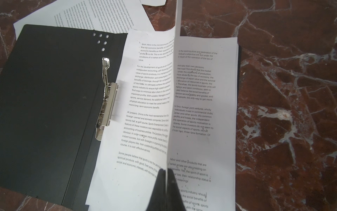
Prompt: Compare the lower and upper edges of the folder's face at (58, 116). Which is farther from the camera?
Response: upper

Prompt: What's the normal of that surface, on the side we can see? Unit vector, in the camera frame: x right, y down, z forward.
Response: x=-0.06, y=-0.24, z=-0.97

